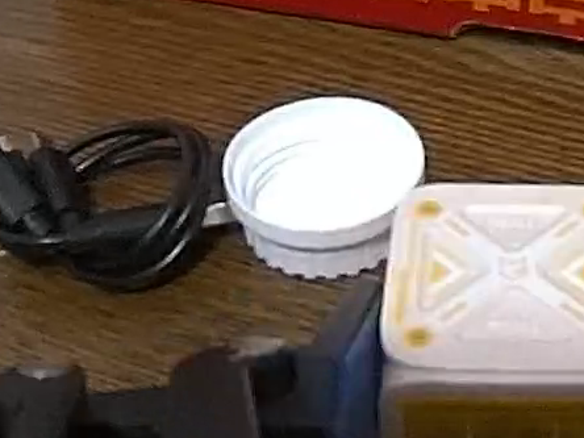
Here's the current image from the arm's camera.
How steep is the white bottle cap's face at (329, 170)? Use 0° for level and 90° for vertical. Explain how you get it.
Normal (right, down, forward): (-0.12, -0.68, -0.73)
Up: (-0.12, -0.71, -0.69)
Result: 3 deg.
